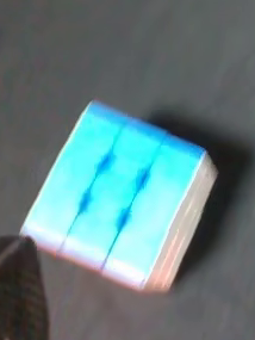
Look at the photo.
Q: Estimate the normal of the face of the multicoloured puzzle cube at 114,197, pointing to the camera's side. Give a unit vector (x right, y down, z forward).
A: (-0.23, -0.19, -0.95)
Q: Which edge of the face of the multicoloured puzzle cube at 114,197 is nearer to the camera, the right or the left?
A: Right
